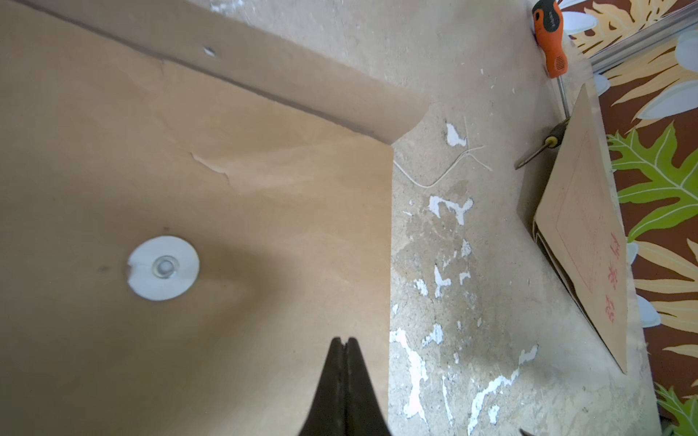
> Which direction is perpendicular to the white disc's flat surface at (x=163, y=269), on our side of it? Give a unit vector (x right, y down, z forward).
x=0.52, y=-0.12, z=-0.85
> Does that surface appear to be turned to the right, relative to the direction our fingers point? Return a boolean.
true
